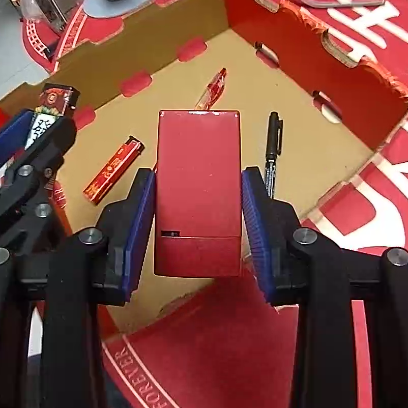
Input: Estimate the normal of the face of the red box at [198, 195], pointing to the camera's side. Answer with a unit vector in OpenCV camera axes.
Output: x=0.02, y=-0.06, z=-1.00
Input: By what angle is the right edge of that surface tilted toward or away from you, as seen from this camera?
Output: 0°.
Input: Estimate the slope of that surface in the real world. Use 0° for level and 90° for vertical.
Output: 18°.
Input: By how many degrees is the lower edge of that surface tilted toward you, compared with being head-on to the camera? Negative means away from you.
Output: 5
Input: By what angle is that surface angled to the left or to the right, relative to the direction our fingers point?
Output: 0°.
